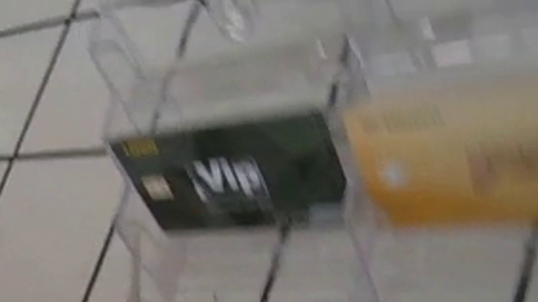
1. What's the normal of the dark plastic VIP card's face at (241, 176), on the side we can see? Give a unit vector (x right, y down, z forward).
(-0.29, 0.66, -0.69)
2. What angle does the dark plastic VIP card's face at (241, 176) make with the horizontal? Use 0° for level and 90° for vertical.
78°
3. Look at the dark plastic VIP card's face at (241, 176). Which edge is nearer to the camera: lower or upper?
The upper edge
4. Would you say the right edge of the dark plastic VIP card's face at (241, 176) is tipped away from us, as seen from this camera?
No
